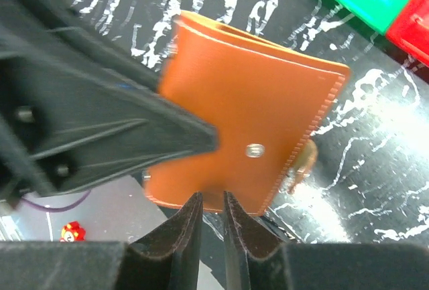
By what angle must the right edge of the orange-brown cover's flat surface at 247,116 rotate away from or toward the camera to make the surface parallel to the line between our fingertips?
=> Turn it toward the camera by 4 deg.
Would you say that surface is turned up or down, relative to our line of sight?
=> Down.
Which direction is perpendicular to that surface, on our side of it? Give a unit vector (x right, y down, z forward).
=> (0.07, 0.61, -0.79)
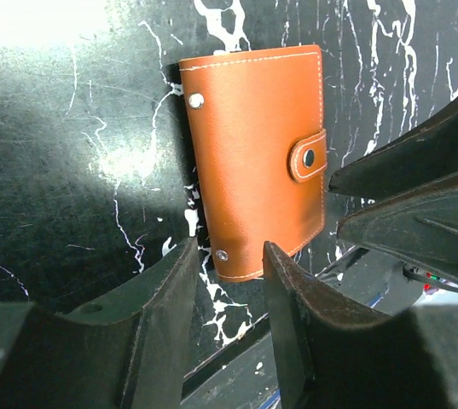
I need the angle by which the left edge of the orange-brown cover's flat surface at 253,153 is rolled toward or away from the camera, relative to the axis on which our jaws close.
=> Toward by 34 deg.
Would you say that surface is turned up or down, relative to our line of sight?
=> Down.
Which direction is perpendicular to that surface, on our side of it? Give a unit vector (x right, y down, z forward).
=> (0.55, 0.25, -0.80)
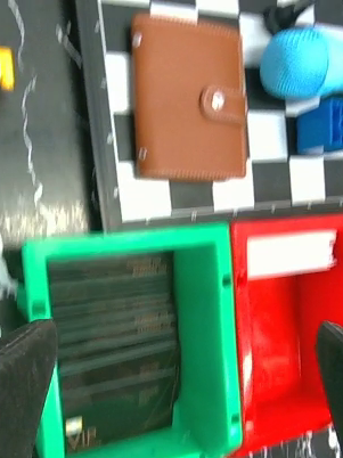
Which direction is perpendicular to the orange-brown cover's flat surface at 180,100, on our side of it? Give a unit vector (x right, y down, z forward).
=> (0.37, -0.04, -0.93)
